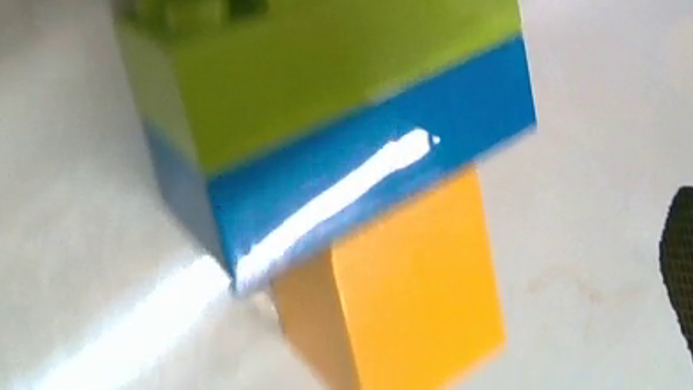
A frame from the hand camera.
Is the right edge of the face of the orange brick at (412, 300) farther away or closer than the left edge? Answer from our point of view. farther away
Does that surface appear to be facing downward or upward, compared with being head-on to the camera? down
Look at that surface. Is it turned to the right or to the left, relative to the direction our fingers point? right
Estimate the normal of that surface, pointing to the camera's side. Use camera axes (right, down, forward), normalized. x=0.52, y=0.33, z=-0.79
